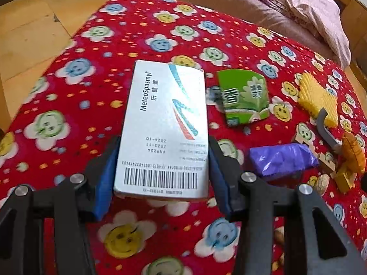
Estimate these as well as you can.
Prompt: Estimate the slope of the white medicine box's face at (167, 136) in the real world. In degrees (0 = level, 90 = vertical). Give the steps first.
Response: Normal (right, down, forward): x=0.23, y=-0.37, z=-0.90
Up: x=0.25, y=-0.44, z=-0.86
Result: 5°

